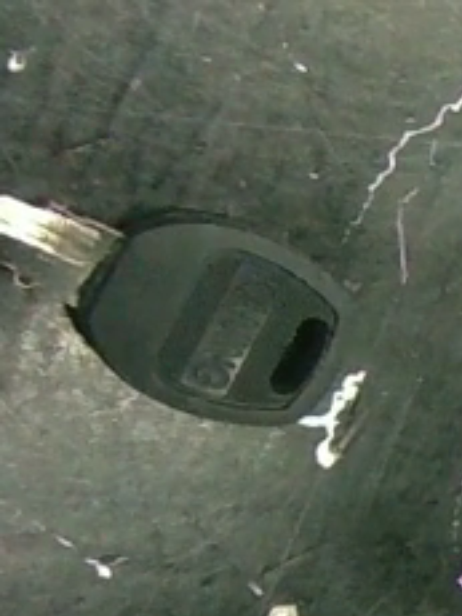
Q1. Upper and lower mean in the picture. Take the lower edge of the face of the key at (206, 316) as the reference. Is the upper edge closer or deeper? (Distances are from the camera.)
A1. Closer.

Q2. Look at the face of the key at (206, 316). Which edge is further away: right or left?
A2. Right.

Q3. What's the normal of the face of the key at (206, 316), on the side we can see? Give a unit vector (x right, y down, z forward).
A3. x=0.23, y=0.30, z=-0.92

